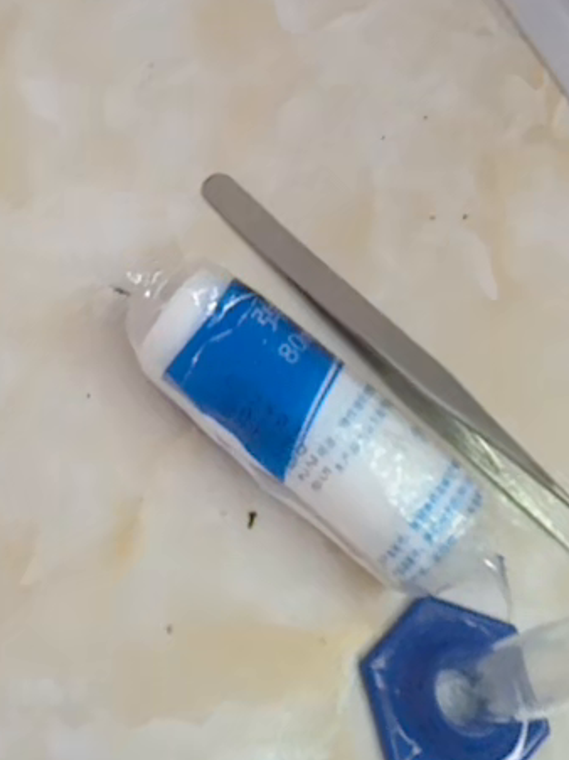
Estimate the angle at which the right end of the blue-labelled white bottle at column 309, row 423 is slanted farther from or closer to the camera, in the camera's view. Closer to the camera by 2°
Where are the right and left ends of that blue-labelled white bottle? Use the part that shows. column 493, row 581 and column 141, row 281
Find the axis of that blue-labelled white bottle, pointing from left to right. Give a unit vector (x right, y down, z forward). x=0.78, y=0.62, z=-0.07
